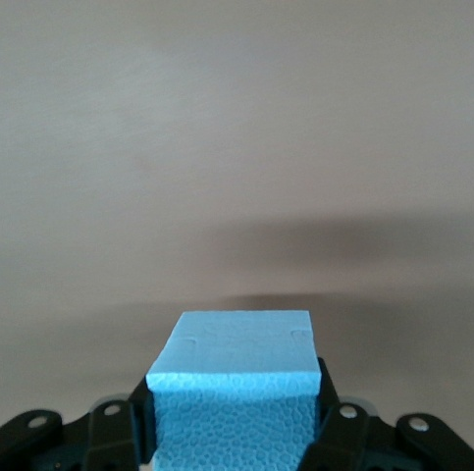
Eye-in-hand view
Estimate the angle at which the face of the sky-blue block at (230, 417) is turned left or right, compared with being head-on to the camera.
4° left
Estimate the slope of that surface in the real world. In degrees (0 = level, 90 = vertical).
6°
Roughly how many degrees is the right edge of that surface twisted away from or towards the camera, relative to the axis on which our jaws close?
1° away
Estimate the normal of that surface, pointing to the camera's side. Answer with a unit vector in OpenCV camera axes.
[-0.05, 0.06, -1.00]
